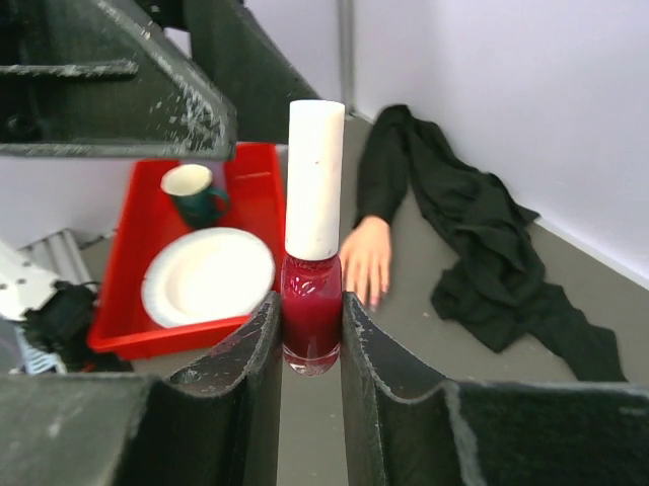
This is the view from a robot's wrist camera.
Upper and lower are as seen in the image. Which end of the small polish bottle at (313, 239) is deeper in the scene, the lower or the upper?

The lower end

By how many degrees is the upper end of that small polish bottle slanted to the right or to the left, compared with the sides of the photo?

To the right by 2 degrees

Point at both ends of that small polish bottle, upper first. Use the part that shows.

(317, 100) and (308, 376)

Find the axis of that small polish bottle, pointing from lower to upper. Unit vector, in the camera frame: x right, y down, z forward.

[0.04, -0.96, -0.26]

